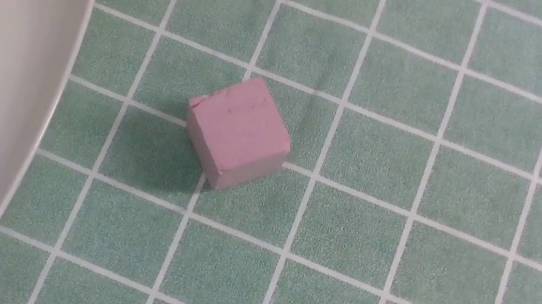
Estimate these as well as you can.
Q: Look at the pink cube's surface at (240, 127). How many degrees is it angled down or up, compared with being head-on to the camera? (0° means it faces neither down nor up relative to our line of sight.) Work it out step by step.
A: Normal (right, down, forward): (0.15, -0.29, -0.94)
Result: Up by 19°.
